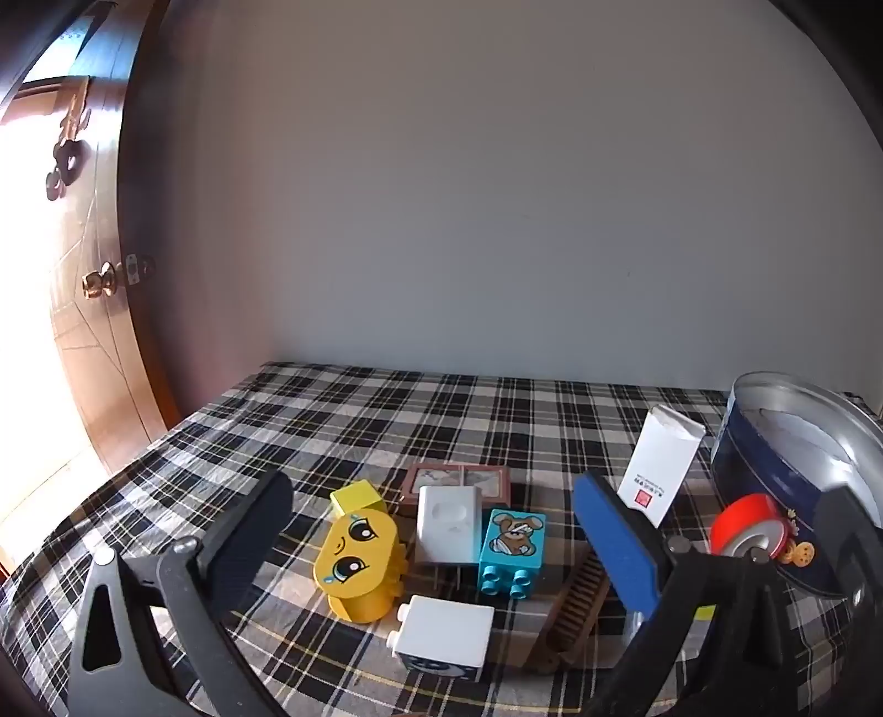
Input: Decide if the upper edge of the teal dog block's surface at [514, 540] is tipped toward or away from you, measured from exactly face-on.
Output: away
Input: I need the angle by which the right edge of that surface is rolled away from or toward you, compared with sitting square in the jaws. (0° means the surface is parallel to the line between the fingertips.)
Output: toward by 4 degrees
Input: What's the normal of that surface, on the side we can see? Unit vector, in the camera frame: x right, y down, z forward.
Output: x=-0.05, y=-0.92, z=-0.38
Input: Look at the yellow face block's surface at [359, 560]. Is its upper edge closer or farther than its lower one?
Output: farther
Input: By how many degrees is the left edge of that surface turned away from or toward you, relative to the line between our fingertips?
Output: away by 3 degrees
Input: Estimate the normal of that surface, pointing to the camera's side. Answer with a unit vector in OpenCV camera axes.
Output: x=-0.04, y=-0.93, z=-0.36
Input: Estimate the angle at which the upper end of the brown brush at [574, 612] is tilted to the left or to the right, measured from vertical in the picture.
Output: right by 25 degrees
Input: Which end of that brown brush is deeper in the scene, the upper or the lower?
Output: upper
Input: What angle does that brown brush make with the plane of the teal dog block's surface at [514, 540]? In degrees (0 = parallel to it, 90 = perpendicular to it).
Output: 1 degree
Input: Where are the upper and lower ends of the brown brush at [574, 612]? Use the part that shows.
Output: [600, 547] and [542, 673]
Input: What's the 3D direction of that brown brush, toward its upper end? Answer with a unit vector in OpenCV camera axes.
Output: x=0.56, y=-0.36, z=0.75
